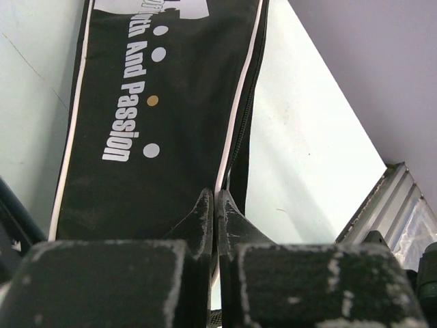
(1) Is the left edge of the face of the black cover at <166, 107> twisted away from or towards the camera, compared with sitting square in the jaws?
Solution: Away
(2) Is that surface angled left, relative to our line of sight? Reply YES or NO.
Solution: YES
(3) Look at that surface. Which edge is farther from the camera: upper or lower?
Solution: Upper
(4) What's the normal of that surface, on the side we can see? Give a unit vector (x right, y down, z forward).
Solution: (-0.20, -0.34, -0.92)
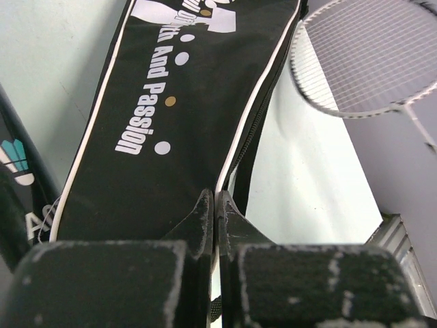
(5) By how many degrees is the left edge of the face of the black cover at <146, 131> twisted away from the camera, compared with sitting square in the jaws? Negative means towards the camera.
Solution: 5
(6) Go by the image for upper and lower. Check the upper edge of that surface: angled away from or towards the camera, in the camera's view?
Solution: Away
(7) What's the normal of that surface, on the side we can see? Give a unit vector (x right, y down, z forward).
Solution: (-0.11, -0.45, -0.89)
